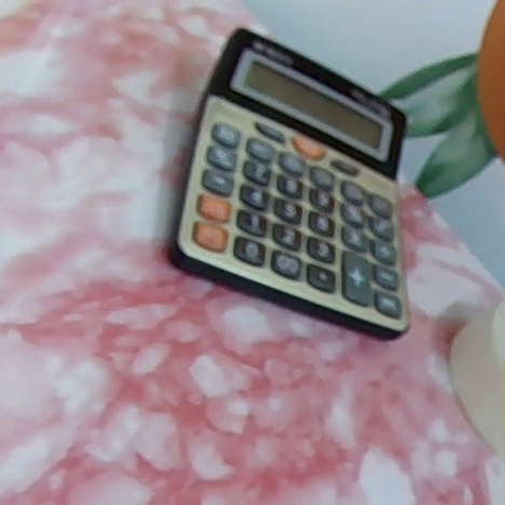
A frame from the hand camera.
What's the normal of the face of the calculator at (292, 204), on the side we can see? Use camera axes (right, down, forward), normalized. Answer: [0.52, -0.55, -0.65]
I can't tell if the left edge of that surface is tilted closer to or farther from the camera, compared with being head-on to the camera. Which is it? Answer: Closer
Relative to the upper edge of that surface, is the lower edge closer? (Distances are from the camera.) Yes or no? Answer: Yes
